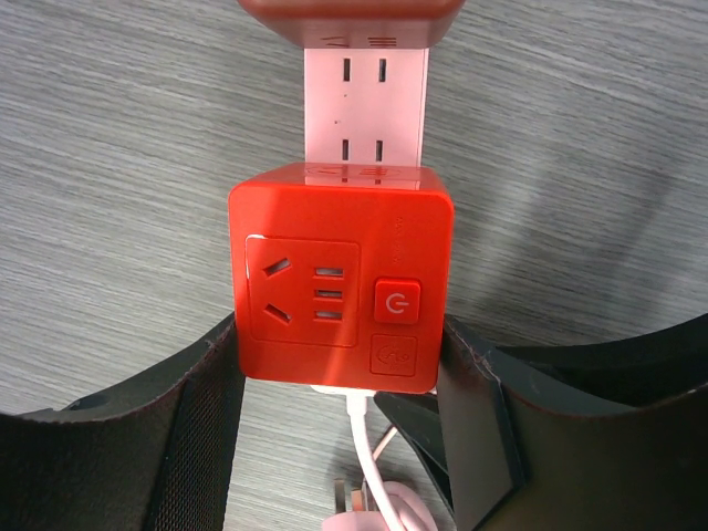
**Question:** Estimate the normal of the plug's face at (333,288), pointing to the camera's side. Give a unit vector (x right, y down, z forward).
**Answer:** x=-0.08, y=0.28, z=-0.96

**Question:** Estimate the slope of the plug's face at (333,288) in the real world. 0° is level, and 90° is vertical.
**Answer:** 2 deg

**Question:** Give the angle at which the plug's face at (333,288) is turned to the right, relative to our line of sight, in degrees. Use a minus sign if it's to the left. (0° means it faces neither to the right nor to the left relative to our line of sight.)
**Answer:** -8

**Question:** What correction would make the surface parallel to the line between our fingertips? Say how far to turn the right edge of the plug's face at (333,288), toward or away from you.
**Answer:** Turn it 5 deg away from me

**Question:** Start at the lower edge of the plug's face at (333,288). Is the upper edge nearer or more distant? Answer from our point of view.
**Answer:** Nearer

